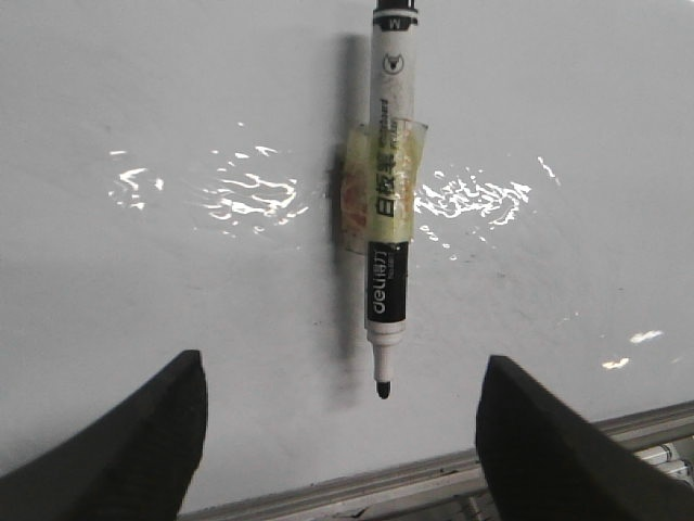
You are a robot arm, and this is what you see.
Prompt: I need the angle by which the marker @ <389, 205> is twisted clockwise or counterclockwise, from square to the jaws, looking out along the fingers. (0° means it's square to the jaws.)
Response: 0°.

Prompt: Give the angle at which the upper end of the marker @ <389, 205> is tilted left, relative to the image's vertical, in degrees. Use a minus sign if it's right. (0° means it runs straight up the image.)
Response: -2

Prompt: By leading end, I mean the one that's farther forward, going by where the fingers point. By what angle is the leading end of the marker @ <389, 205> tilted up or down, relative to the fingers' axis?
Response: 73° up.

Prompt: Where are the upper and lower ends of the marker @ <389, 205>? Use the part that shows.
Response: <397, 0> and <382, 398>

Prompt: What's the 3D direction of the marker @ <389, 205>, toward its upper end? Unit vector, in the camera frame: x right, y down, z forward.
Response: x=0.03, y=-0.99, z=-0.11

